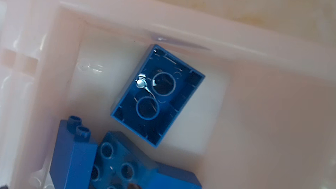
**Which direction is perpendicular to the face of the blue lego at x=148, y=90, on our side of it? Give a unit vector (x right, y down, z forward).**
(0.19, 0.16, -0.97)

